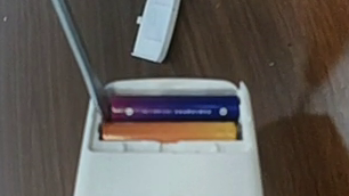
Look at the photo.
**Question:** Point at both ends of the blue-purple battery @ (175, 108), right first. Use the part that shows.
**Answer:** (239, 108) and (111, 108)

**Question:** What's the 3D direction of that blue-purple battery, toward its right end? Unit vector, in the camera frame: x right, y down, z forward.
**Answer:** [1.00, 0.00, -0.01]

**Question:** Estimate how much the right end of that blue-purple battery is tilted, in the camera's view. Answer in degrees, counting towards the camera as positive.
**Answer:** 1

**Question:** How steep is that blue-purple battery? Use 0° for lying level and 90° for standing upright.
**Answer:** 45 deg

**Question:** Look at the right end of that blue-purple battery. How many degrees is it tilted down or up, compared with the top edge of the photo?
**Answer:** 0 deg

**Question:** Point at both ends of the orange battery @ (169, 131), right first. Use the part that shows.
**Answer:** (236, 131) and (102, 131)

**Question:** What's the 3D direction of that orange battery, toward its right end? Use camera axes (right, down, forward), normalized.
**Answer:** [1.00, 0.00, 0.01]

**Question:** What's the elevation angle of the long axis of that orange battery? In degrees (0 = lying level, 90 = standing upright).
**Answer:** 46 deg

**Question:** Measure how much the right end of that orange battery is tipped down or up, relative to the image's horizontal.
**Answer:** 0 deg

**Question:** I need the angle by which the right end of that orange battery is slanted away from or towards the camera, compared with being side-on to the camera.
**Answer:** 0 deg

